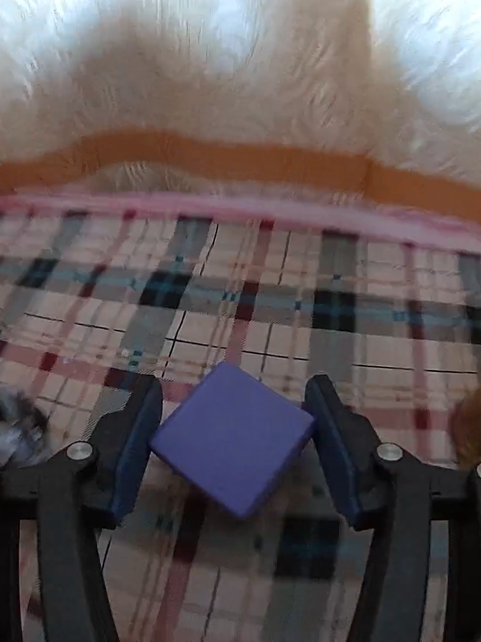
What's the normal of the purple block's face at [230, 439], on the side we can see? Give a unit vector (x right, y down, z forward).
x=0.06, y=-0.49, z=-0.87
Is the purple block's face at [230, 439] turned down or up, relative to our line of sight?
Up
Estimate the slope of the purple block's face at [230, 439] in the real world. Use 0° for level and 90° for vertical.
8°
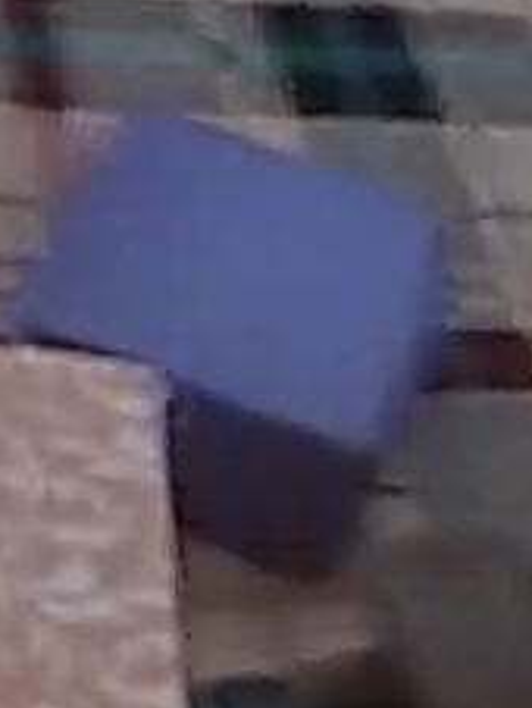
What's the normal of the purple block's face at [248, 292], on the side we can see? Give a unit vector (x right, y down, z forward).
x=0.24, y=-0.68, z=-0.69
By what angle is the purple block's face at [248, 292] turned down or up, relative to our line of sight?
46° up
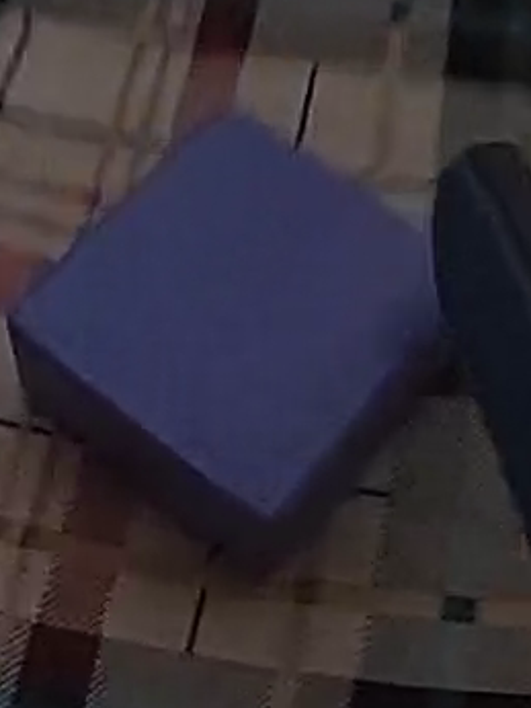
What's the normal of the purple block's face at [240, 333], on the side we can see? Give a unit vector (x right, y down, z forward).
x=0.07, y=-0.37, z=-0.92
